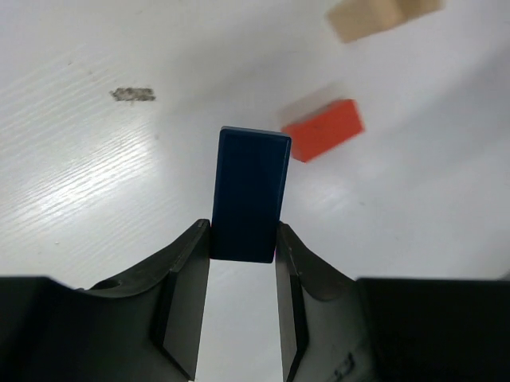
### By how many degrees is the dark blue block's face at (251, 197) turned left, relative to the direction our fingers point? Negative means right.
-4

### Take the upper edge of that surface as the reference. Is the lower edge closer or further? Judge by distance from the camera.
further

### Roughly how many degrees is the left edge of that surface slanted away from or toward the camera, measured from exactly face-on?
toward the camera by 2 degrees

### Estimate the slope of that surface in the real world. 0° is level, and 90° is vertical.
11 degrees

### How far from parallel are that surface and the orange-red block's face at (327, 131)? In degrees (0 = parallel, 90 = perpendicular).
11 degrees

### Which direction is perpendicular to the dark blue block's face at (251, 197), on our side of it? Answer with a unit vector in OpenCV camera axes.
[0.05, 0.28, -0.96]

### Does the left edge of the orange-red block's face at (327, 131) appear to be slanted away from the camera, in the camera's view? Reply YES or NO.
NO

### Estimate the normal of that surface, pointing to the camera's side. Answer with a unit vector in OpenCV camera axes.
[0.22, 0.22, -0.95]

